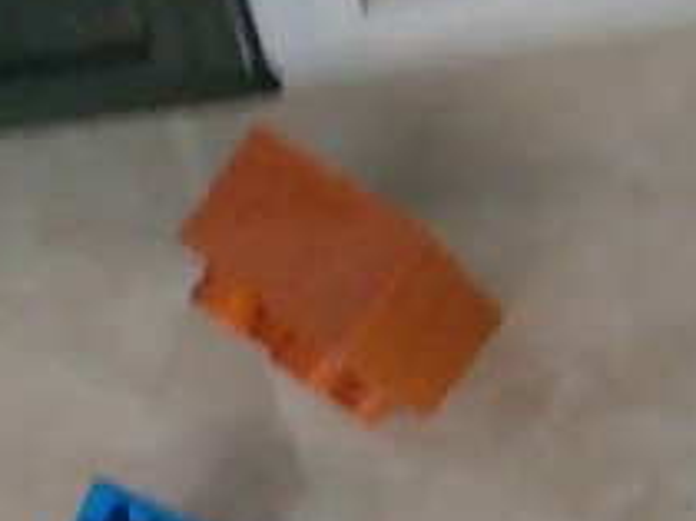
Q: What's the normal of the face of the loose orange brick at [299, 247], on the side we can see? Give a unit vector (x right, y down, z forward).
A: x=-0.39, y=-0.34, z=-0.86
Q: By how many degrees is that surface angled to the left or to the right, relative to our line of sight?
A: Left by 27°
